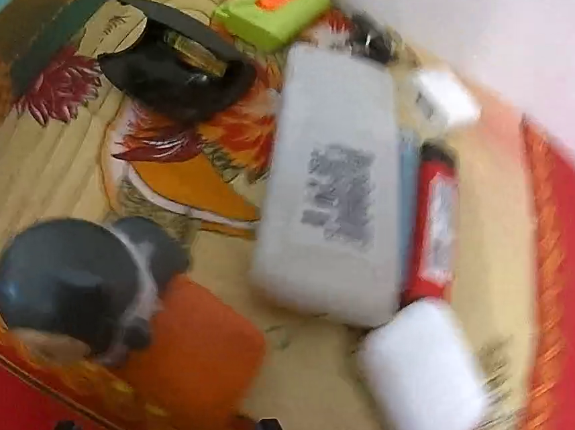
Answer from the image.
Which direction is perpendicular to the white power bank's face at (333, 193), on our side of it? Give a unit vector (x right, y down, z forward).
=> x=0.24, y=-0.46, z=-0.85
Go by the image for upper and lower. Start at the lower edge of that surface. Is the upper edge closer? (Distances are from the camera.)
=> Nope.
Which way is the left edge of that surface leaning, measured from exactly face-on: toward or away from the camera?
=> Toward.
